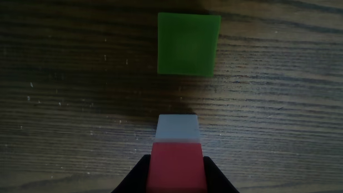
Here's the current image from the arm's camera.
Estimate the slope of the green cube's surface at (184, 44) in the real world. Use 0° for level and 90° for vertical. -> 2°
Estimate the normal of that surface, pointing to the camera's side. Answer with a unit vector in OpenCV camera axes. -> [-0.01, 0.39, -0.92]
